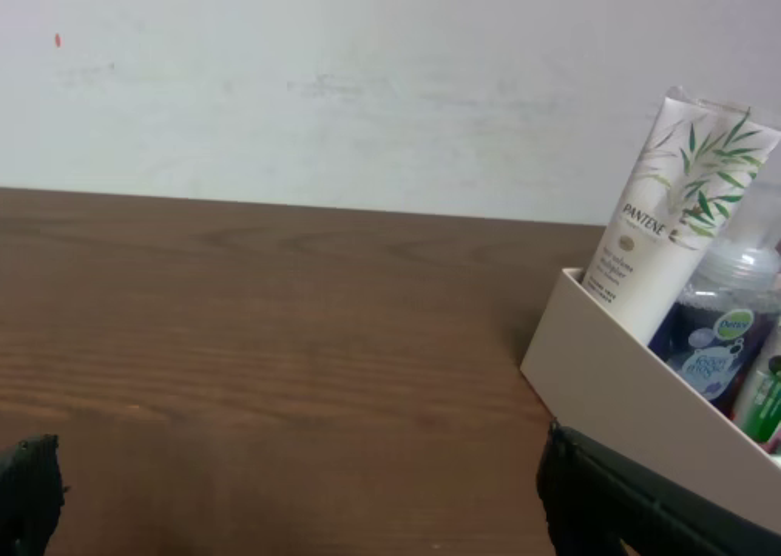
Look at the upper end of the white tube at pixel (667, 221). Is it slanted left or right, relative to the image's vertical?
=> Right
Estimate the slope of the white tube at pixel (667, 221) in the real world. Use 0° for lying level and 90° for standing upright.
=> 84°
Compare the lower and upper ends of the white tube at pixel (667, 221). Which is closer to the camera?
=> The upper end
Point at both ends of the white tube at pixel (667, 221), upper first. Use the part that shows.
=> (733, 96) and (611, 329)
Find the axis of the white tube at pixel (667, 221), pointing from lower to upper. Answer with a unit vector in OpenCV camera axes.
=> [0.23, -0.88, -0.41]
